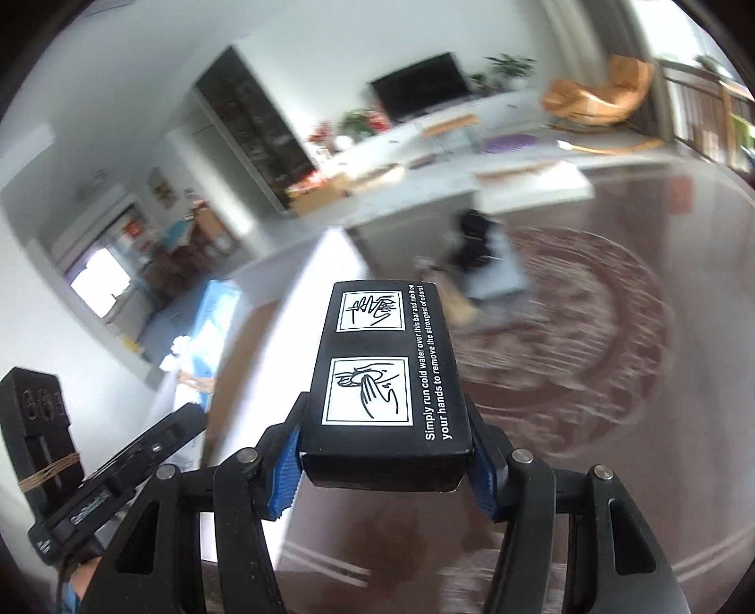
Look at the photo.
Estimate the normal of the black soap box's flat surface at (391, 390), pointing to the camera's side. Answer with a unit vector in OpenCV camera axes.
x=-0.07, y=-0.80, z=-0.59
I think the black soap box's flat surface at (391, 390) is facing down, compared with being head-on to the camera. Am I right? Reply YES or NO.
NO
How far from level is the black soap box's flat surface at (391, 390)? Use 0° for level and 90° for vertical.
24 deg
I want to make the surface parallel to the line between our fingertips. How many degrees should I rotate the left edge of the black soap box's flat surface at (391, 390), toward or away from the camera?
turn it 4 deg toward the camera
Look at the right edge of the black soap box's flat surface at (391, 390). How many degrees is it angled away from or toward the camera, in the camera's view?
3 deg toward the camera
